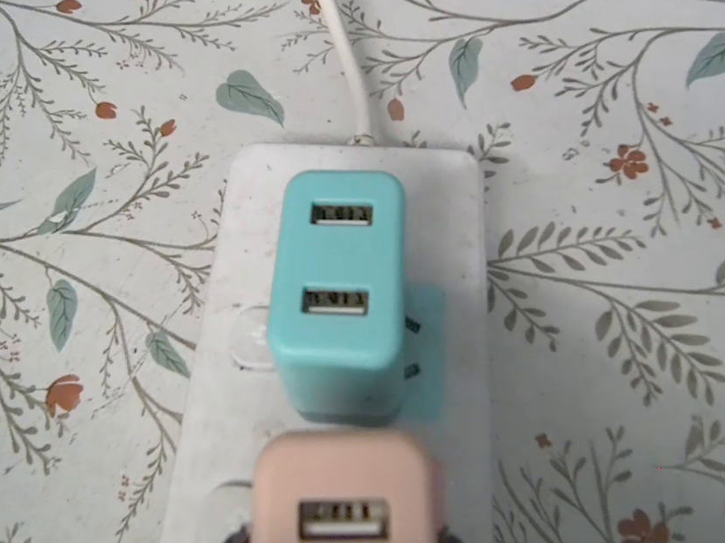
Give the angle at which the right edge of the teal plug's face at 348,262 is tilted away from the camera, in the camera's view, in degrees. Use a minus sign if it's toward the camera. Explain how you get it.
Normal (right, down, forward): [-0.04, -0.42, -0.91]
Result: -4

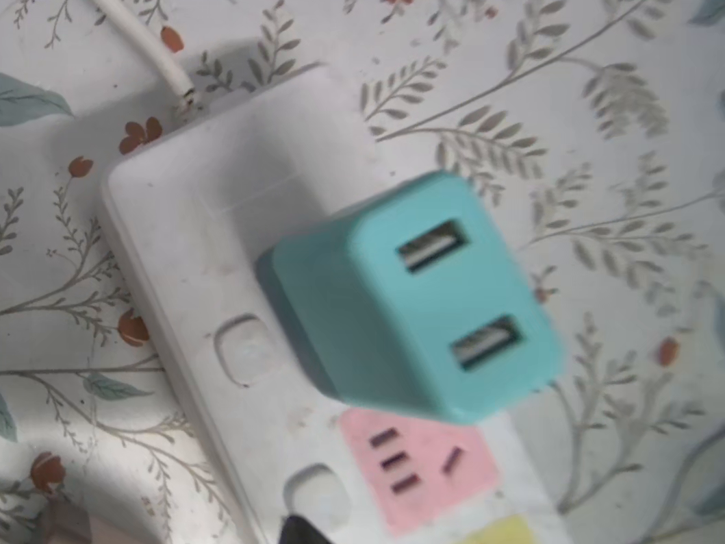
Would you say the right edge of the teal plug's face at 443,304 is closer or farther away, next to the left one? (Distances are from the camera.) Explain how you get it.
Normal (right, down, forward): [0.51, -0.11, -0.85]
Result: farther away

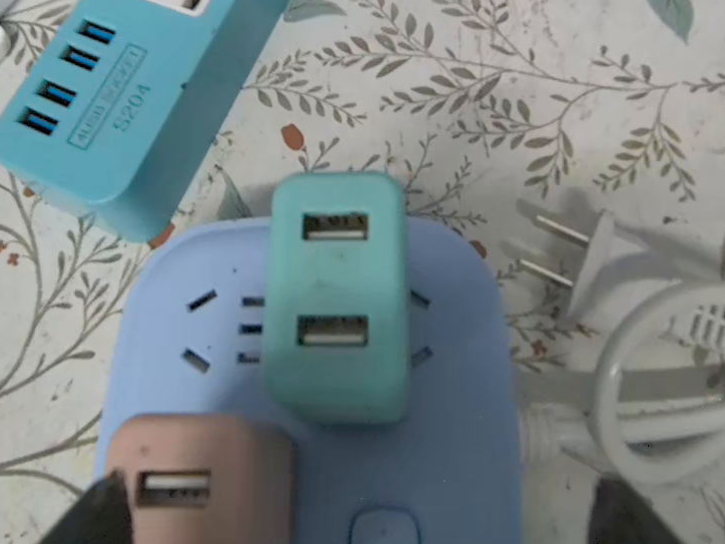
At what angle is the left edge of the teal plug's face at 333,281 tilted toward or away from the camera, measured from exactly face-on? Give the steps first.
Normal (right, down, forward): [-0.09, -0.17, -0.98]
Result: away from the camera by 7 degrees

